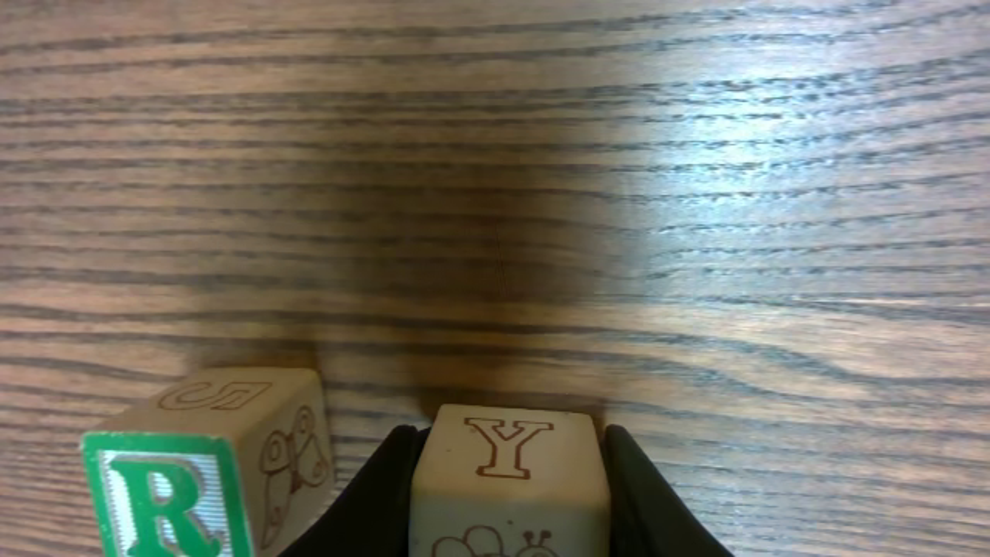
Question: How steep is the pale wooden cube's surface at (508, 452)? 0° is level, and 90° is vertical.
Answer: 88°.

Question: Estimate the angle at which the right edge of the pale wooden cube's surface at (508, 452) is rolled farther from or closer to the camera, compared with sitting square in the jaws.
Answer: Farther from the camera by 2°.

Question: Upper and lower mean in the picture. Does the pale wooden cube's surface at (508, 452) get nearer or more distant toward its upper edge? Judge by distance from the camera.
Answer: More distant.

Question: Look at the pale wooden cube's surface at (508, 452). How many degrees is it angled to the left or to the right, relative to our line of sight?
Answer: To the right by 6°.

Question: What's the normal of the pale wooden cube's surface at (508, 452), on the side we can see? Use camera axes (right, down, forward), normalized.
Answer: x=0.04, y=-0.97, z=-0.24

